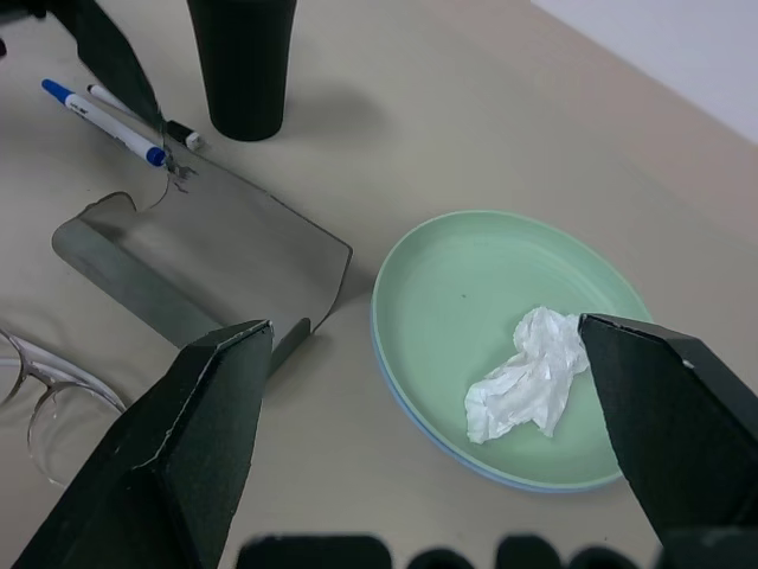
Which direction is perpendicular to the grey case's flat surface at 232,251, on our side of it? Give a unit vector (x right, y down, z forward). x=0.21, y=-0.59, z=-0.78
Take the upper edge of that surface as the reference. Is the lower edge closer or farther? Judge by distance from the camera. closer
